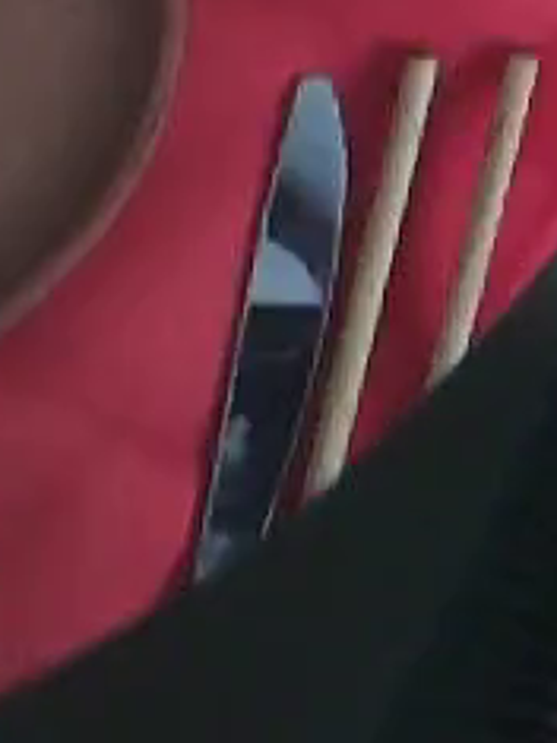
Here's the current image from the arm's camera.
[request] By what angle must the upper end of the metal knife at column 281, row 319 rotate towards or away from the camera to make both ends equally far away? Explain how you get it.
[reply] Ends: upper column 331, row 79; lower column 226, row 582
Axis, lower to upper (right, down, forward): (0.15, -0.99, -0.07)
Result: turn it away from the camera by 2 degrees
